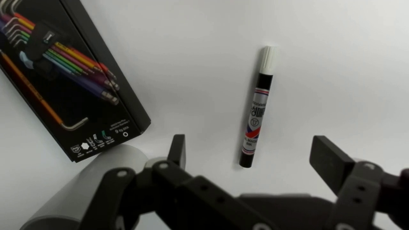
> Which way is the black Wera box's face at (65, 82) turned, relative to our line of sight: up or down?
Down
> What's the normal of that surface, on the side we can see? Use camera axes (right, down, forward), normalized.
[-0.04, 0.35, -0.94]
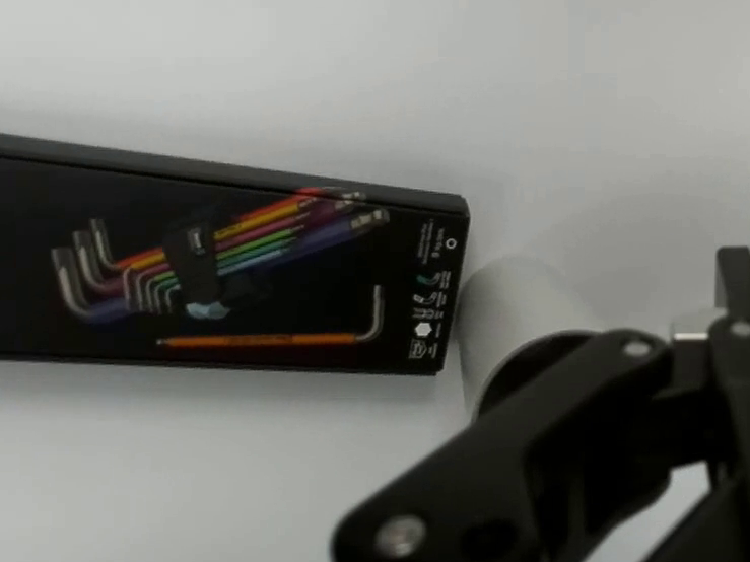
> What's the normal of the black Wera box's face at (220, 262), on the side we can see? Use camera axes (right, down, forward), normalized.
[0.02, 0.34, -0.94]
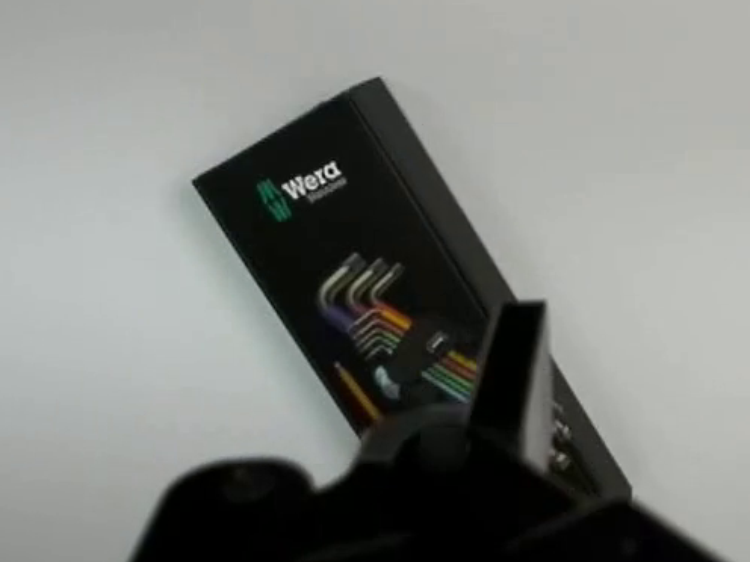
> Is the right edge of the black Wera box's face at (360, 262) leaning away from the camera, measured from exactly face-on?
No
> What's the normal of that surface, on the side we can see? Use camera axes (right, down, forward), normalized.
[-0.38, 0.36, -0.85]
